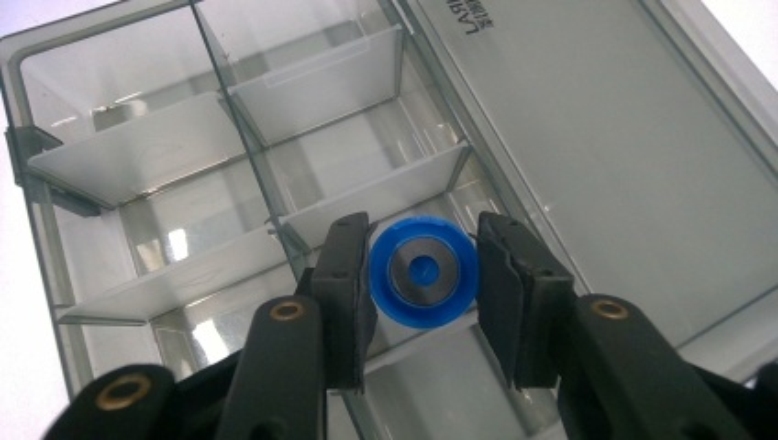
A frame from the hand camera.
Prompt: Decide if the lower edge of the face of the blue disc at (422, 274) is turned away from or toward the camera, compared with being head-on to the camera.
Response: away

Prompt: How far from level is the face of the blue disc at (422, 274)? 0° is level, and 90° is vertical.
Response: 21°

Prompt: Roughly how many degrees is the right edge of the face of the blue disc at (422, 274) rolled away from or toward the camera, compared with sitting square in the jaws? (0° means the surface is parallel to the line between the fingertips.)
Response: 2° toward

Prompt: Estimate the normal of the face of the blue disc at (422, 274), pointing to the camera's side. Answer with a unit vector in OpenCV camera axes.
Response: [-0.02, 0.08, -1.00]

